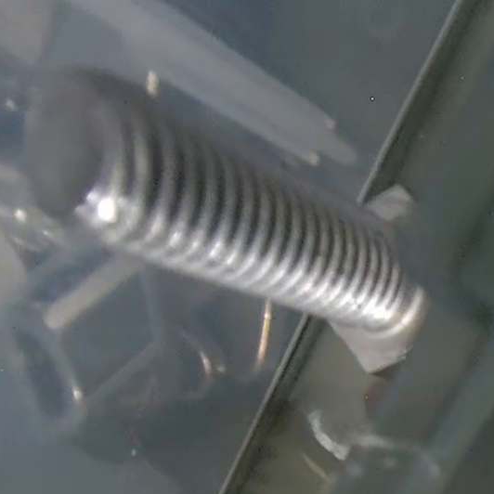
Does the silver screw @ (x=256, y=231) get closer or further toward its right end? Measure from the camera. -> Further
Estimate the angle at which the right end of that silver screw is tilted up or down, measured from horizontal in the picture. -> Down by 24 degrees
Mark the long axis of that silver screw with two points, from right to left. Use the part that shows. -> (x=424, y=307) and (x=25, y=126)
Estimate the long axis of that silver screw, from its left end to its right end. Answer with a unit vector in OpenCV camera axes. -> [0.80, 0.27, 0.54]
